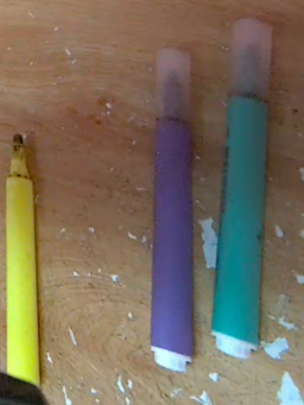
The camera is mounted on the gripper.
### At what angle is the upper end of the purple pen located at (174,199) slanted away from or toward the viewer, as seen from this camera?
Away by 10 degrees.

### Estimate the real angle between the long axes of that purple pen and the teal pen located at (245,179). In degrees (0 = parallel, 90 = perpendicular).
5 degrees.

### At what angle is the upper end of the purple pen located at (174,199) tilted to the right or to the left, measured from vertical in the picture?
0 degrees.

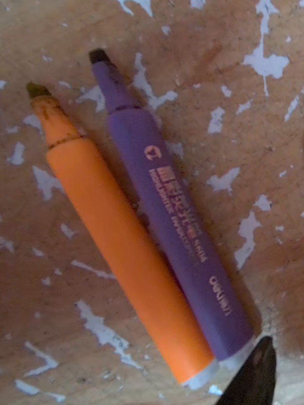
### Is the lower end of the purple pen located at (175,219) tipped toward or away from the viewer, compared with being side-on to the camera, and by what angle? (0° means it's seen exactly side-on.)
Toward by 8 degrees.

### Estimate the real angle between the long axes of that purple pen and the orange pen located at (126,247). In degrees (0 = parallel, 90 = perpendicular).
6 degrees.

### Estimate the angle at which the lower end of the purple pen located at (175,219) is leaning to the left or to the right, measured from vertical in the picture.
Right by 25 degrees.

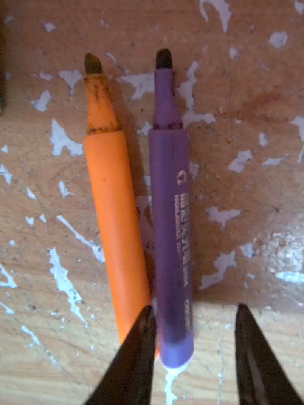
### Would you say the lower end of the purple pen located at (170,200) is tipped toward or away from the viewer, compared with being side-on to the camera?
Away.

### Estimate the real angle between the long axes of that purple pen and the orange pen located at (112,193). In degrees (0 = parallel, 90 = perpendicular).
5 degrees.

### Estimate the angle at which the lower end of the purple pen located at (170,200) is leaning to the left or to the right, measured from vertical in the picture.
Right by 3 degrees.

